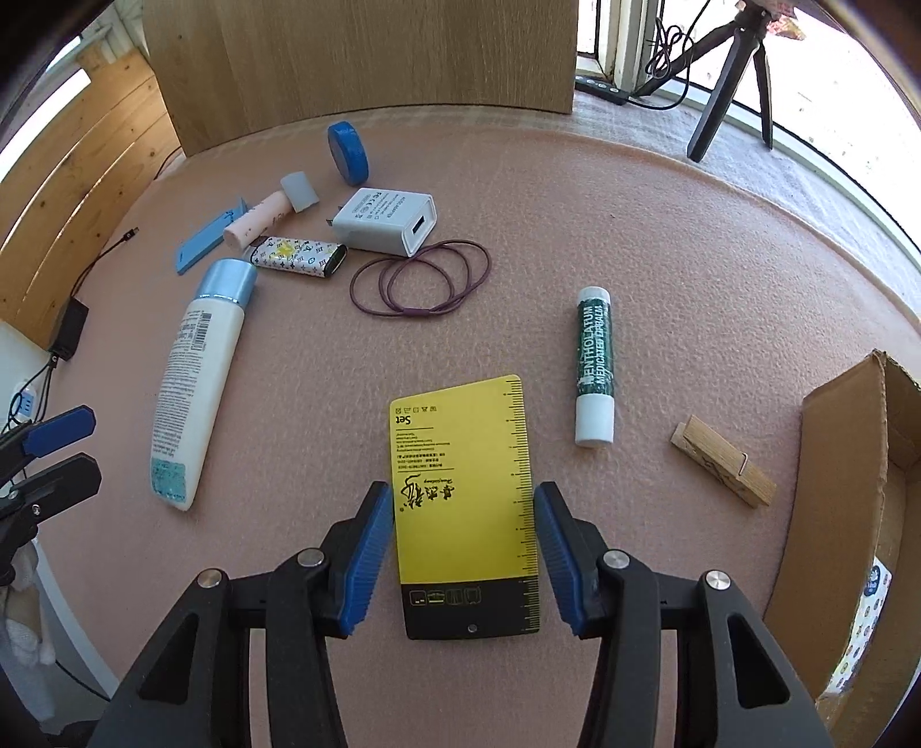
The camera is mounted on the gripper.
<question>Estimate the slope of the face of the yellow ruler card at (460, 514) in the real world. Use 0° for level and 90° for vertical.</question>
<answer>4°.</answer>
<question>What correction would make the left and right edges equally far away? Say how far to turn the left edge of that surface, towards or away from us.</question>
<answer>Turn it towards us by 5°.</answer>
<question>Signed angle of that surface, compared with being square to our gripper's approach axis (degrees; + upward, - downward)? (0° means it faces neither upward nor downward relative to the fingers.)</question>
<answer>30</answer>
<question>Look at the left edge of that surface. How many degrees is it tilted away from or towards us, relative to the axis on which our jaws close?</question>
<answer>Away from us by 5°.</answer>
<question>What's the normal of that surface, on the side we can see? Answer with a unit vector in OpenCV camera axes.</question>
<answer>x=-0.09, y=-0.33, z=-0.94</answer>
